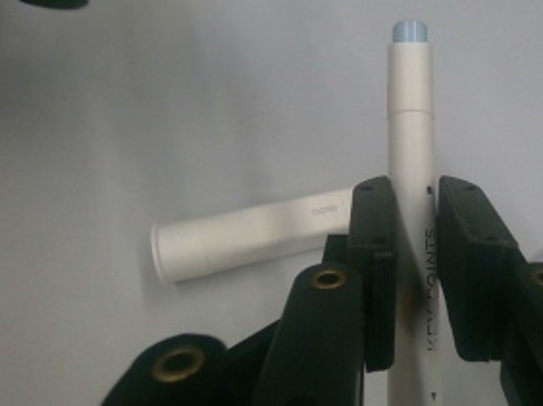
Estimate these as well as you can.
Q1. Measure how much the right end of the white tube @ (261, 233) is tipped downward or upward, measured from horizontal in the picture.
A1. 14° up.

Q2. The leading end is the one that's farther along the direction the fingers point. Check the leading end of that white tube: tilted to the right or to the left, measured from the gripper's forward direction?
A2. Right.

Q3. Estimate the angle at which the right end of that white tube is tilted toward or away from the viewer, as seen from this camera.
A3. 1° away.

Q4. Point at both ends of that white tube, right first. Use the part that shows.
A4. (356, 210) and (155, 260)

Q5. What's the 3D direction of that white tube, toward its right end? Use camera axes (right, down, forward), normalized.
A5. x=0.97, y=-0.23, z=0.06

